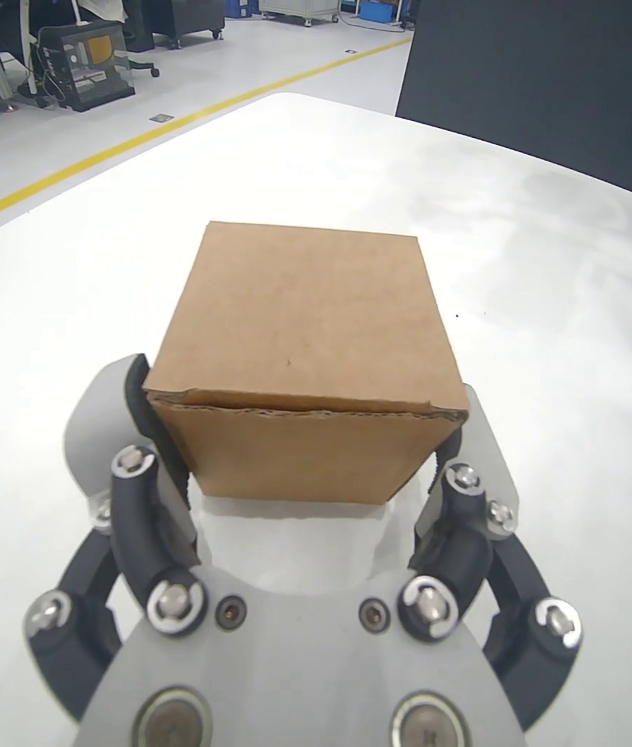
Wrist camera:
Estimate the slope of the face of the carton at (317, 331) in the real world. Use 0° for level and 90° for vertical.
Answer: 1 deg.
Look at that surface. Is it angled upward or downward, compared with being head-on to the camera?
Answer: Upward.
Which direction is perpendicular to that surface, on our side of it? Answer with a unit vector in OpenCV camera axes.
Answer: [0.08, -0.57, -0.82]
